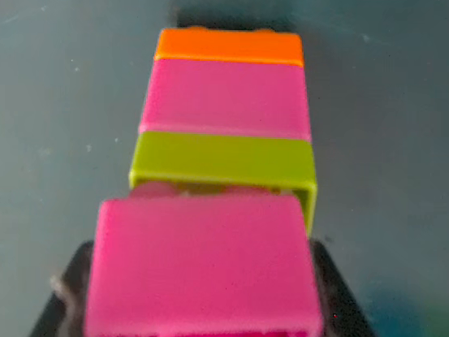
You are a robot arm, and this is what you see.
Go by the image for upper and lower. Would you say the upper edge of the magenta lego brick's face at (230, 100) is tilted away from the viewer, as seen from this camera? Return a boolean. true
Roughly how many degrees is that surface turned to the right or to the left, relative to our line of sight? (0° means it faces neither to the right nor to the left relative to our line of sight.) 7° to the right
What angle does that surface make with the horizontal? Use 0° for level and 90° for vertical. 88°
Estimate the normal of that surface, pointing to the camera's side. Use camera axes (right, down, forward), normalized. x=0.08, y=-0.67, z=-0.74
